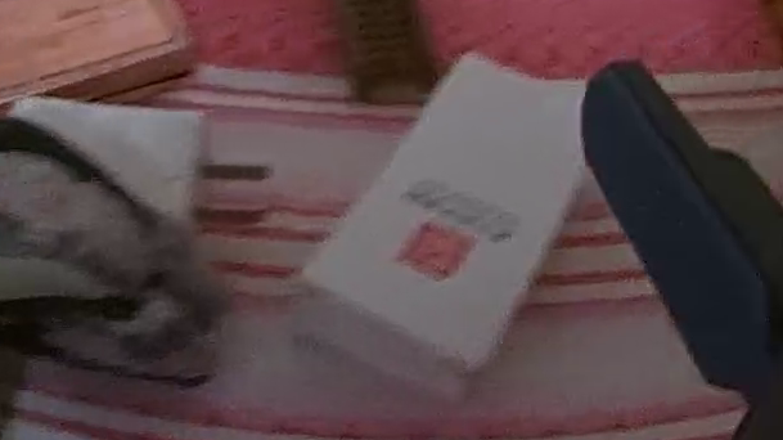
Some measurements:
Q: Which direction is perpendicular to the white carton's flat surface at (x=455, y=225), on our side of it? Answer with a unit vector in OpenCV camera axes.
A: (0.09, -0.53, -0.85)
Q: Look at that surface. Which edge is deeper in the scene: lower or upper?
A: the upper edge
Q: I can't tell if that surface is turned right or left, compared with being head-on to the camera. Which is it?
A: right
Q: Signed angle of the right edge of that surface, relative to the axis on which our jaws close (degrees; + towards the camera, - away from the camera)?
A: 2
